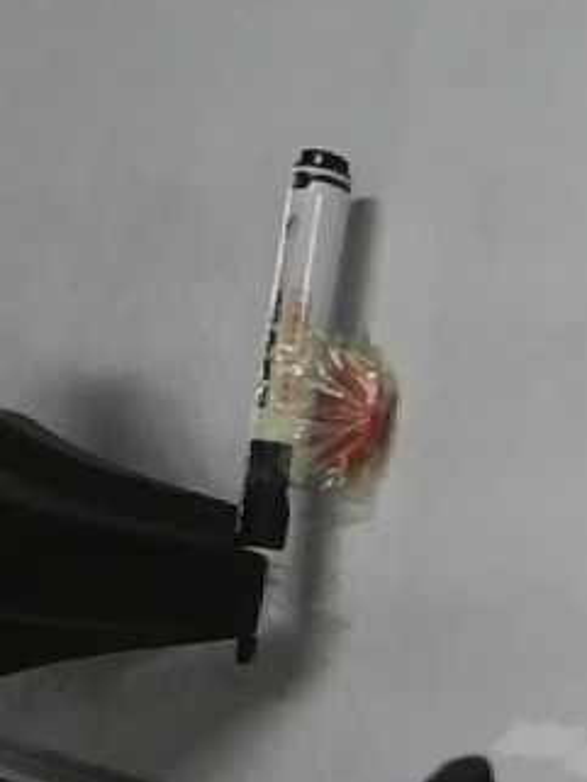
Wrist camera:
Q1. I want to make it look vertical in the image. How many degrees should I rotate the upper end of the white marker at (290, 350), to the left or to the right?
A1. turn it to the left by 10 degrees

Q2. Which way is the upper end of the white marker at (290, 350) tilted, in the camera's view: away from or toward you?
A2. away from me

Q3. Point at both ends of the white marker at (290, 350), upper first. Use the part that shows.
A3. (325, 150) and (254, 546)

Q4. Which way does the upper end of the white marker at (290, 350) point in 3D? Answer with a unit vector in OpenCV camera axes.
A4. x=0.17, y=-0.95, z=0.27

